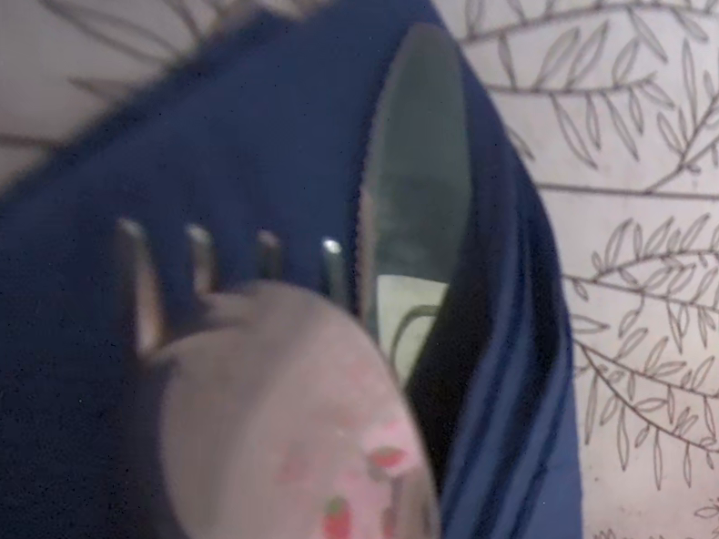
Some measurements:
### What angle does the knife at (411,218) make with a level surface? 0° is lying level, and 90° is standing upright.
1 degree

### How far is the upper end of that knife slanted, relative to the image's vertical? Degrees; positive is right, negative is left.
8

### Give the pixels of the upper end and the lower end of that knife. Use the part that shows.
(437,26) and (388,382)

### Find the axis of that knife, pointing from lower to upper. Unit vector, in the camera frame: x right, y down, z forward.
x=0.23, y=-0.97, z=0.05

